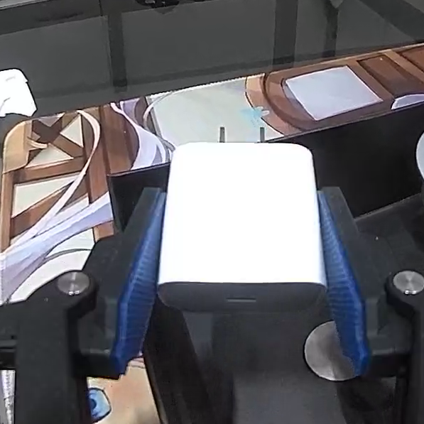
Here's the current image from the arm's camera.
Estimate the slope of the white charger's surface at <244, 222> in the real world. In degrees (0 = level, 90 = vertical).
10°.
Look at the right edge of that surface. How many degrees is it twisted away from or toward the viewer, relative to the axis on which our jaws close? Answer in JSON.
{"direction": "none", "degrees": 0}
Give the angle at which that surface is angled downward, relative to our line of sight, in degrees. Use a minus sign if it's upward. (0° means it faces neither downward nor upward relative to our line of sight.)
-30
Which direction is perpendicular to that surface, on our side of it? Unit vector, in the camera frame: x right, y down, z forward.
[-0.05, -0.51, -0.86]
